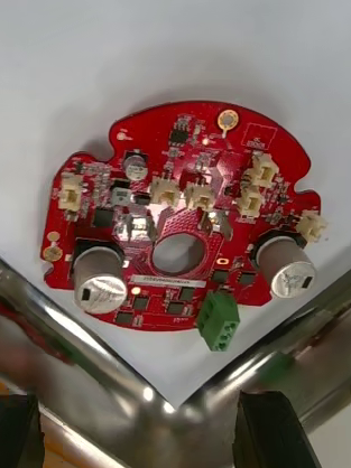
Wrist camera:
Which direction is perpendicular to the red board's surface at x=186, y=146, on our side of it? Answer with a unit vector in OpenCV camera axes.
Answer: (0.21, 0.58, -0.79)
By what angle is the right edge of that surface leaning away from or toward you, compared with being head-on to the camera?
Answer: 15 degrees away from me
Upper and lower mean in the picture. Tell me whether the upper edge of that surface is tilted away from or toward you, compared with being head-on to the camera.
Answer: toward me
